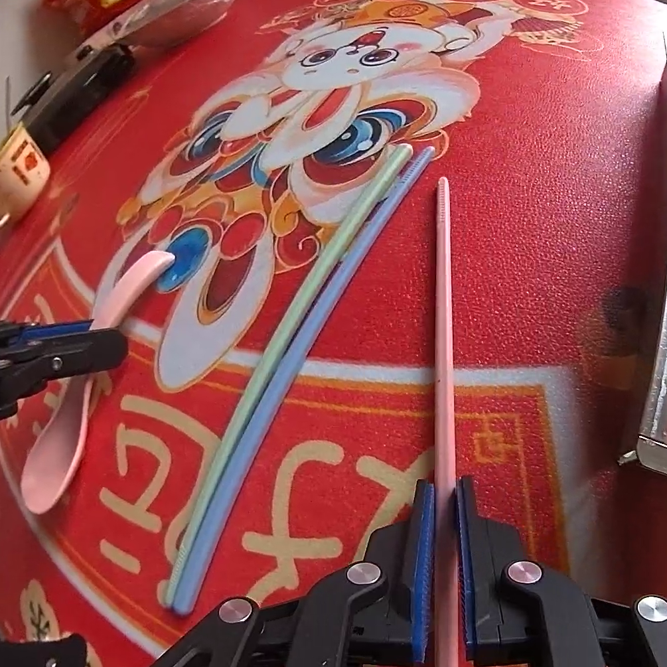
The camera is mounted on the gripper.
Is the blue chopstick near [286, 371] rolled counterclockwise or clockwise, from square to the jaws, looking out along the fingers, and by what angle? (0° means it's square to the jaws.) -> 28° CW
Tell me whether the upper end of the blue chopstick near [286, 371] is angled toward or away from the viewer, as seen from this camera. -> away
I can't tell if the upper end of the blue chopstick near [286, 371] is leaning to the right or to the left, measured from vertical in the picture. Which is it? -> right
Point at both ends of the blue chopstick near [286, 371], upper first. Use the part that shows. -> [432, 147] and [180, 615]
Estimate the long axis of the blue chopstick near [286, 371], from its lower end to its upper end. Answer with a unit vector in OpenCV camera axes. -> x=0.48, y=-0.85, z=0.23
